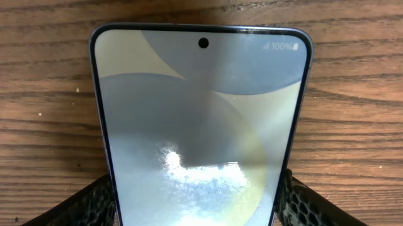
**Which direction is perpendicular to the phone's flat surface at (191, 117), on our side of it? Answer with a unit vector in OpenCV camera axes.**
[0.04, 0.37, -0.93]

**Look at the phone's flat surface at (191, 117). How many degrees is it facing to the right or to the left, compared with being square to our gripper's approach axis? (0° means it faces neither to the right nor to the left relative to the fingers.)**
2° right.

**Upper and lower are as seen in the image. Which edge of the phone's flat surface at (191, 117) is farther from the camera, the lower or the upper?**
Lower.

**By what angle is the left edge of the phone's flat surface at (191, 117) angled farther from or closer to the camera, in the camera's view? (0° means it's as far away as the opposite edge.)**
0°.

